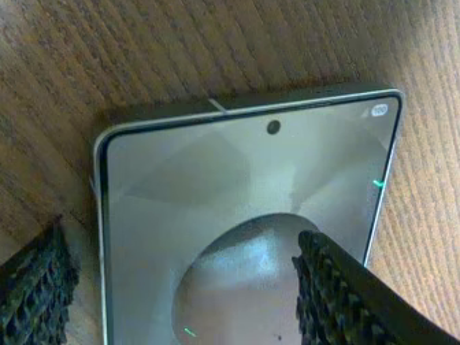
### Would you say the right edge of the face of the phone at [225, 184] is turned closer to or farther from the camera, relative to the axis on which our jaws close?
Farther

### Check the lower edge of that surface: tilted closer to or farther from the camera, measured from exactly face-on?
Farther

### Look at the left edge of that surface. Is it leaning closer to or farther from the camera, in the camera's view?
Closer

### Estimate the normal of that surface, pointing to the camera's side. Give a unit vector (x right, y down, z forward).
[0.47, 0.49, -0.73]

